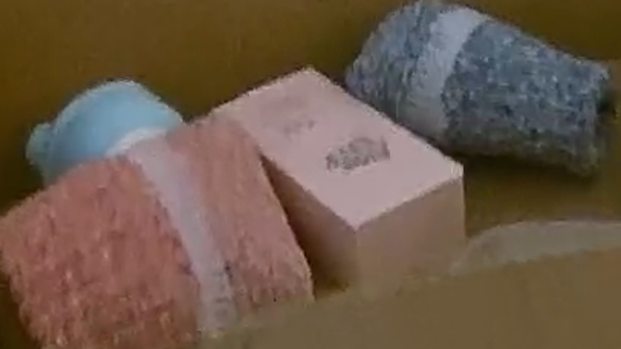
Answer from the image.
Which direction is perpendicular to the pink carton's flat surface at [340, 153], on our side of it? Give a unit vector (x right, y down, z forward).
x=-0.10, y=-0.81, z=-0.58
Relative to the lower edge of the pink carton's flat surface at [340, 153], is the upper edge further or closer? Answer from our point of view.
further
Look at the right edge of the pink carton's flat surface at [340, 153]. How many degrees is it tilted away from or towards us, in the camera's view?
8° towards
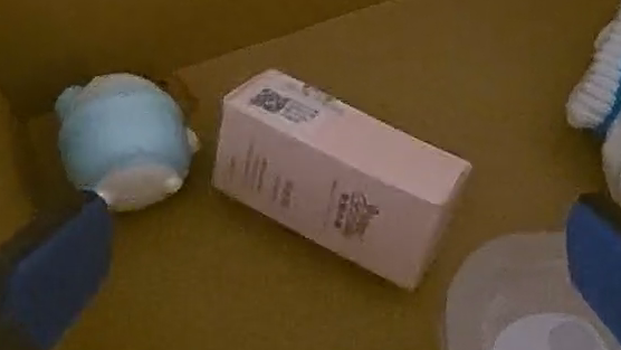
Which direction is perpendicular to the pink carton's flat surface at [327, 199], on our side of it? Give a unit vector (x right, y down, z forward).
x=-0.45, y=0.45, z=-0.77
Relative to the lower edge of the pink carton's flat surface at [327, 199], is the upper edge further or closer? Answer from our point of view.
closer
